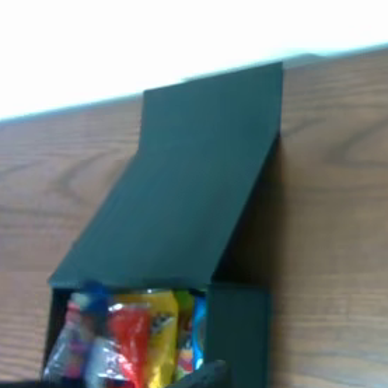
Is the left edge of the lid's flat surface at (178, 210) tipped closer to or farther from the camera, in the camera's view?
Farther.

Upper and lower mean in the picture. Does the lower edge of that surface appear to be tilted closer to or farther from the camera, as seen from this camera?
Closer.

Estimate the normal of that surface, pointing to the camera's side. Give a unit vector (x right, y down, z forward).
x=-0.61, y=-0.61, z=-0.51

